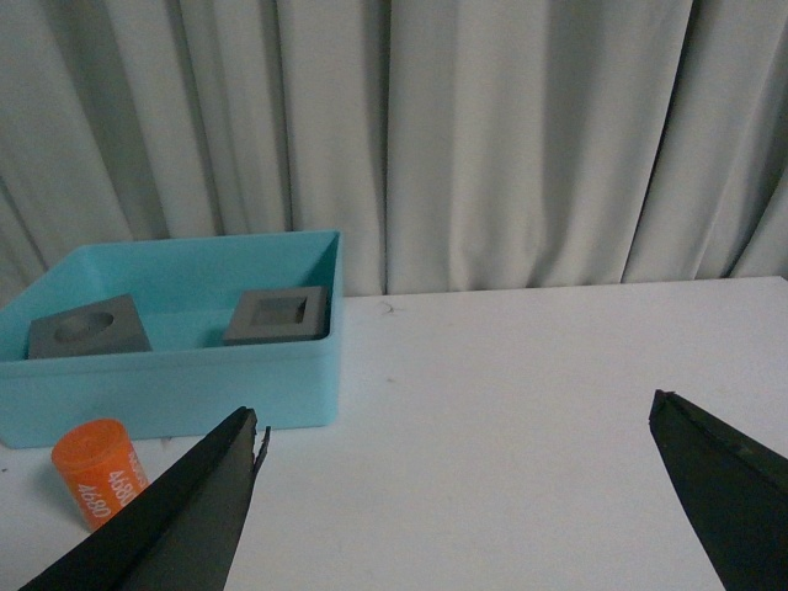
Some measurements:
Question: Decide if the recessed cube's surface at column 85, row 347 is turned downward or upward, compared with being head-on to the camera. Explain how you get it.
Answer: Normal (right, down, forward): x=-0.05, y=-0.85, z=-0.53
Result: up

